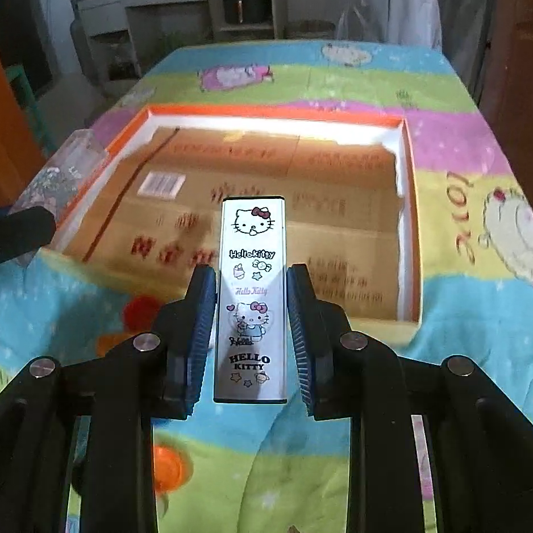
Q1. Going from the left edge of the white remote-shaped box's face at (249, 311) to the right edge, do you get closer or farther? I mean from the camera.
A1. closer

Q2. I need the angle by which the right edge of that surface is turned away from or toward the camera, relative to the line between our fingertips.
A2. 7° toward the camera

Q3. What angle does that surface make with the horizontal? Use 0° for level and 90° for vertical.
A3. 13°

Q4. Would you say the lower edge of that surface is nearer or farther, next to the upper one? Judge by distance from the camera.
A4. nearer

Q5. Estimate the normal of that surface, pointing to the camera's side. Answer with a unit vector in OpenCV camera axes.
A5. (-0.09, -0.37, -0.92)

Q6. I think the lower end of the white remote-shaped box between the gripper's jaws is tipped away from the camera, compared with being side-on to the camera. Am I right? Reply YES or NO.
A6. NO

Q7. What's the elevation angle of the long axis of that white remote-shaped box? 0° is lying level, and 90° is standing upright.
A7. 13°

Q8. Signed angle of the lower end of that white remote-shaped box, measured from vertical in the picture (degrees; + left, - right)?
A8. 1

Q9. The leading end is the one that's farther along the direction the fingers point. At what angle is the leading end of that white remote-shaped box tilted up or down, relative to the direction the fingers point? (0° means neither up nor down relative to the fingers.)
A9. 40° up

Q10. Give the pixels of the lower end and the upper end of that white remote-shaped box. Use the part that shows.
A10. (251, 403) and (254, 196)

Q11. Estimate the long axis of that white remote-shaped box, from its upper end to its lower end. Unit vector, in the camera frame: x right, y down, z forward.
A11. (0.01, 0.93, -0.38)

